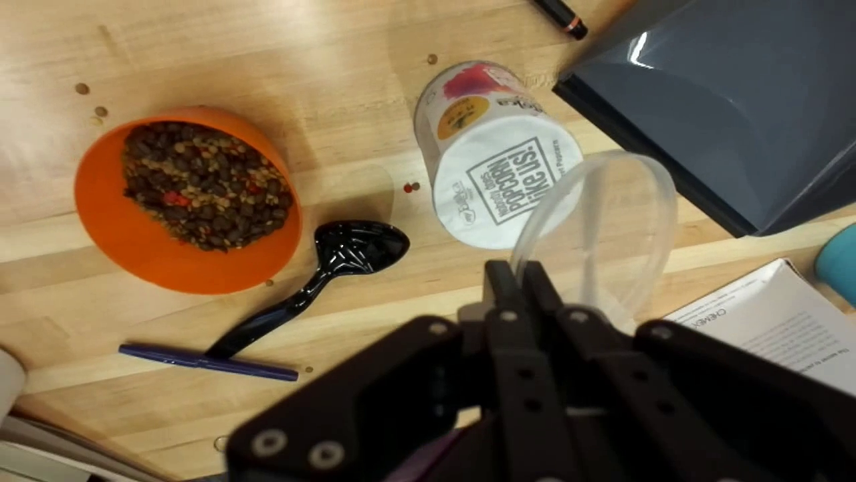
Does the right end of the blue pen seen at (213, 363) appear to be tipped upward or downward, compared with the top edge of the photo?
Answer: Down.
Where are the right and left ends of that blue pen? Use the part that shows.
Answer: (298, 377) and (119, 348)
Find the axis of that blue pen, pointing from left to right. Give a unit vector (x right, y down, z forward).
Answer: [0.92, 0.25, 0.30]
